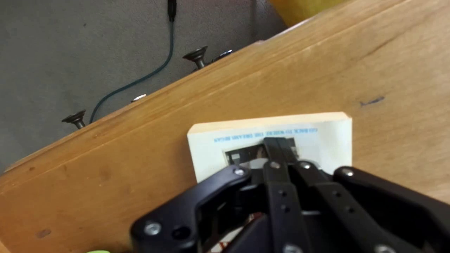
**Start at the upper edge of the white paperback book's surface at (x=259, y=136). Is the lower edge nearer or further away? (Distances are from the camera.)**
further away

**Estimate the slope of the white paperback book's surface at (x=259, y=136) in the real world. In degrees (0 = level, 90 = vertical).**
4°

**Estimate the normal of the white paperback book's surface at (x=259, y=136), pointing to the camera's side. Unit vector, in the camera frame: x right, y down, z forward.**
[-0.11, 0.29, -0.95]

